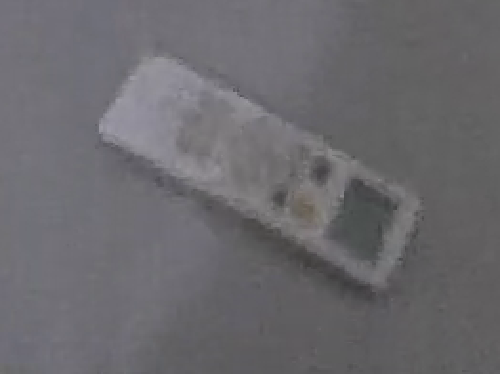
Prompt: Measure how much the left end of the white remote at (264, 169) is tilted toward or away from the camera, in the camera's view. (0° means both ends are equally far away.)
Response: 1° away

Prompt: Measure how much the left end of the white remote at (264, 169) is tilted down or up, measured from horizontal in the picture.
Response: 31° up

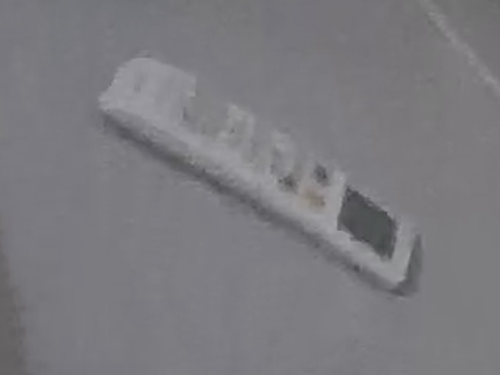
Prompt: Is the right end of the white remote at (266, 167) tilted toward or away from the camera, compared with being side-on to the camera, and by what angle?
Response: 0°

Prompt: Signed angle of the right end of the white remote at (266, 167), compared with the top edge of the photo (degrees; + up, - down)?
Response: -33

